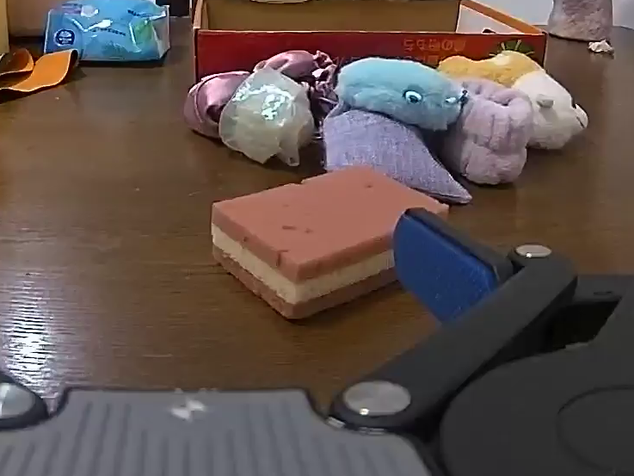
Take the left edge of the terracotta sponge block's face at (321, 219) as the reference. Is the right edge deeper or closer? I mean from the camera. deeper
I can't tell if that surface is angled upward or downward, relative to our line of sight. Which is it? upward
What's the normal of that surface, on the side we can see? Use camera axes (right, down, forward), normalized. [0.08, -0.87, -0.49]
